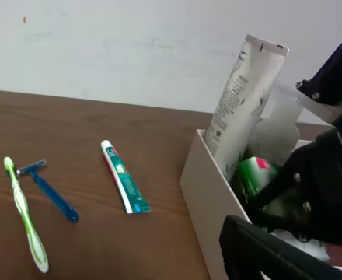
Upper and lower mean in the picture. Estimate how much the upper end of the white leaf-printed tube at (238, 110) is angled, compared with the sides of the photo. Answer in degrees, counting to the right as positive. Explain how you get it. Ends: upper (265, 37); lower (213, 175)
Result: 21
